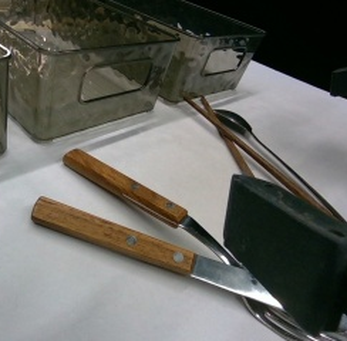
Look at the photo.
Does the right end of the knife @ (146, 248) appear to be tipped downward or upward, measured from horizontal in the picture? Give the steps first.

Ends: right (283, 297); left (33, 207)
Result: downward

